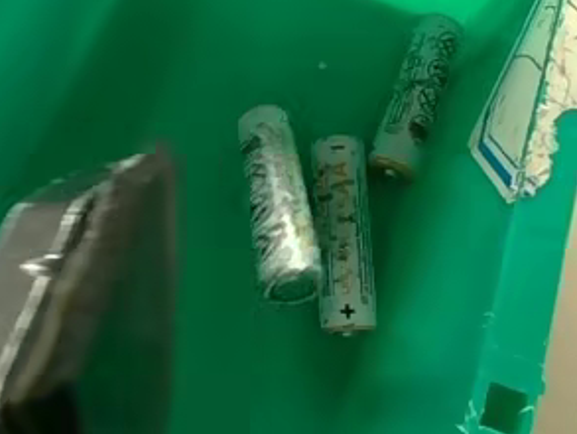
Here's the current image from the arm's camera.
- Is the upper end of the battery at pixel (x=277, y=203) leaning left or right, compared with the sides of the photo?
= left
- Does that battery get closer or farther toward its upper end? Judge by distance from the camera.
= farther
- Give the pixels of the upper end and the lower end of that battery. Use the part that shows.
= (x=262, y=105) and (x=293, y=304)
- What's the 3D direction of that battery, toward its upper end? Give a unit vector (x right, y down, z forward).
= x=-0.15, y=-0.91, z=0.38
